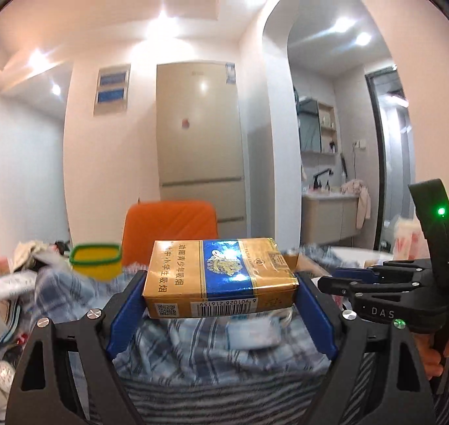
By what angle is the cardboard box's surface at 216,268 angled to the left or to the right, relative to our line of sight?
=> 1 deg right.
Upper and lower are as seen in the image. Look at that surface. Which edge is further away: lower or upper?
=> Upper.
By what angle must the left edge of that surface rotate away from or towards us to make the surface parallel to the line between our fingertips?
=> Turn it 1 deg away from us.
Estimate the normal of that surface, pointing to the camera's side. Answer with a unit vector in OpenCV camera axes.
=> (0.04, -0.89, -0.45)
